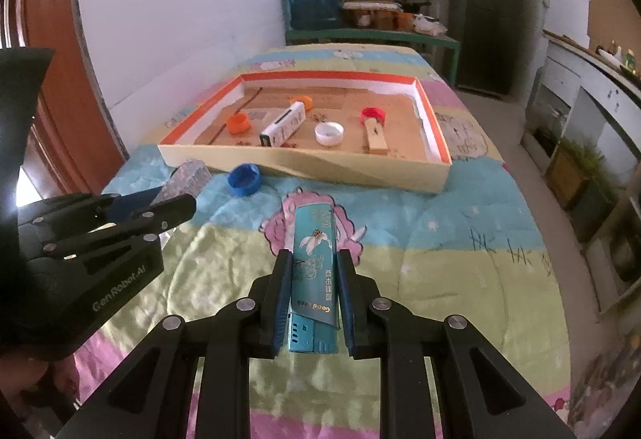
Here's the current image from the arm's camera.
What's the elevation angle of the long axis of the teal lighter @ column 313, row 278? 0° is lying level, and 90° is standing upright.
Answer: 5 deg
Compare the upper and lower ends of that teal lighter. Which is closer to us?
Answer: The lower end
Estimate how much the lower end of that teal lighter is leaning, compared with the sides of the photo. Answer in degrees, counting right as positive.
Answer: -1
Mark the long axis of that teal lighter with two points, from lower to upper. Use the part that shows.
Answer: column 312, row 353 and column 314, row 202
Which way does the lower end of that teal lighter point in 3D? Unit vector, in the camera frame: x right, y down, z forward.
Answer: [0.01, 0.83, -0.56]
